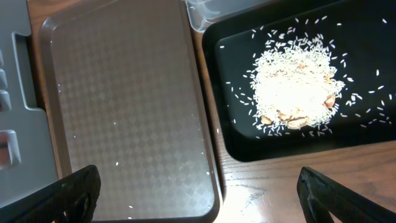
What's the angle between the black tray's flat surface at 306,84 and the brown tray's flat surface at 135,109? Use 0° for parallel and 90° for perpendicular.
0°
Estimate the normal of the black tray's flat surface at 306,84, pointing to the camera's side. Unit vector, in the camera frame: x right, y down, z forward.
[-0.27, 0.04, -0.96]
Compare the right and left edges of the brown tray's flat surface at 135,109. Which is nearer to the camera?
Right
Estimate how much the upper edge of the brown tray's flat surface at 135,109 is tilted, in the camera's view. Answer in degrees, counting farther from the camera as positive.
-2
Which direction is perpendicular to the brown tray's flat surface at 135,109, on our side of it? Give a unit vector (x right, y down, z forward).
[-0.27, 0.04, -0.96]
